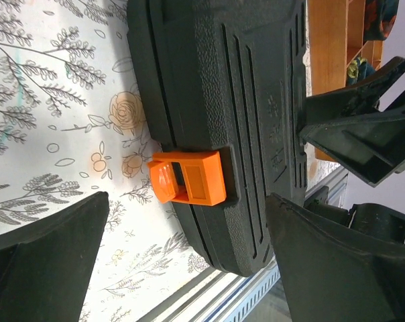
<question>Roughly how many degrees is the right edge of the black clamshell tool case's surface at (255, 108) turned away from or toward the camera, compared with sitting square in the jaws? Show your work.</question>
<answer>Normal (right, down, forward): [0.76, 0.17, -0.63]
Line between the fingertips: [1.00, 0.00, 0.05]
Result: 47° away</answer>
